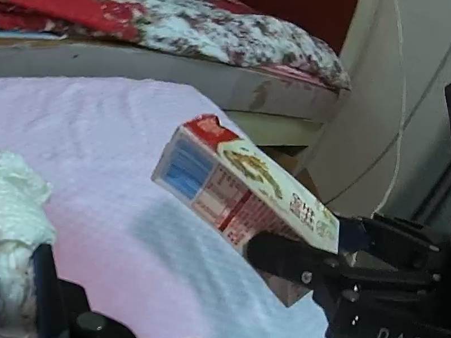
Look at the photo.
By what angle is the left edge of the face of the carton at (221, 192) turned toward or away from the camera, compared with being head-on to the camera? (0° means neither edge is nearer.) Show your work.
Normal (right, down, forward): (-0.28, 0.30, -0.91)
Result: Away from the camera by 18 degrees

